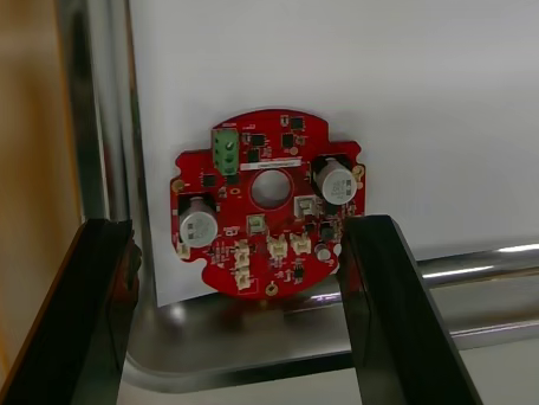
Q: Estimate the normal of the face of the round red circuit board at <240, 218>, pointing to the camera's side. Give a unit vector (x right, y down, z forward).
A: [0.19, 0.43, -0.88]
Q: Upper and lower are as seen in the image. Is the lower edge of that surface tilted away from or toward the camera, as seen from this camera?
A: Away.
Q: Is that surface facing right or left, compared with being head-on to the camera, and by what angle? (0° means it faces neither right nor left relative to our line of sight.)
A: 9° right.
